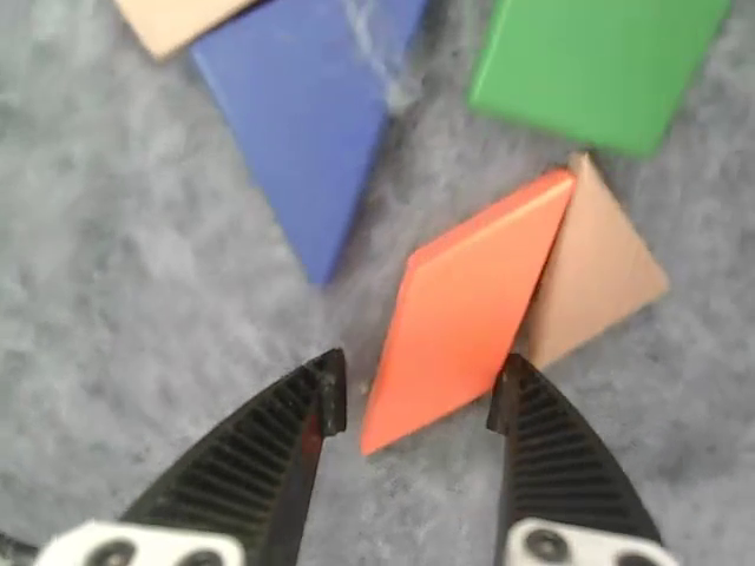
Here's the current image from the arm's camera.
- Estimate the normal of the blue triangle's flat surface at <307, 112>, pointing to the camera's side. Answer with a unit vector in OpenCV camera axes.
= x=0.05, y=0.42, z=-0.90
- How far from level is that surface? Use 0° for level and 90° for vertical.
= 0 degrees
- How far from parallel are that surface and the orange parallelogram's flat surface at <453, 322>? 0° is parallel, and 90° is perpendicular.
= 2 degrees
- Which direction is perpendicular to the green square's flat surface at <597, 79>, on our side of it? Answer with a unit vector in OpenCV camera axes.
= x=0.05, y=0.44, z=-0.89
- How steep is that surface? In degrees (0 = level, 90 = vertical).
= 1 degree
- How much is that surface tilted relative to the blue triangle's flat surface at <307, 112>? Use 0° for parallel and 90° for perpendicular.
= 1 degree
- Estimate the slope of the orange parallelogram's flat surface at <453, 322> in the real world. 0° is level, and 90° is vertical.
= 2 degrees
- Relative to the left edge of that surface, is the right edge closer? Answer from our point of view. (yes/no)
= no
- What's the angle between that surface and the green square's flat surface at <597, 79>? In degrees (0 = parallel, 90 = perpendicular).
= 1 degree
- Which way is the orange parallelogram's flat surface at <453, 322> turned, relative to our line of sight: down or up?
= down
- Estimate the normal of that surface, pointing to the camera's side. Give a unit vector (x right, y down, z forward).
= x=0.07, y=0.43, z=-0.90
